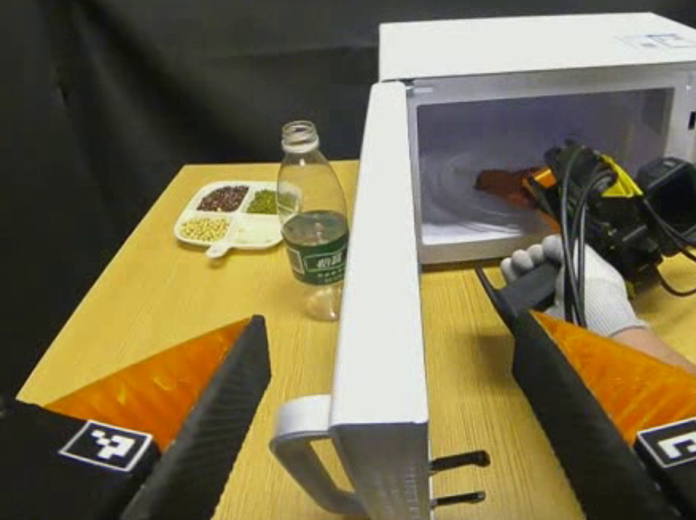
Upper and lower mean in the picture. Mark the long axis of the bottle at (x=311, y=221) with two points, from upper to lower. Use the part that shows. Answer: (x=298, y=121) and (x=329, y=320)
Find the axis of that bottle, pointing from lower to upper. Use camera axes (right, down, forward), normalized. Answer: [-0.10, -0.86, -0.51]
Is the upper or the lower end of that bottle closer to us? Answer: the upper end
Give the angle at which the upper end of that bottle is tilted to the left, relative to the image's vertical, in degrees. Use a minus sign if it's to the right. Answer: 9
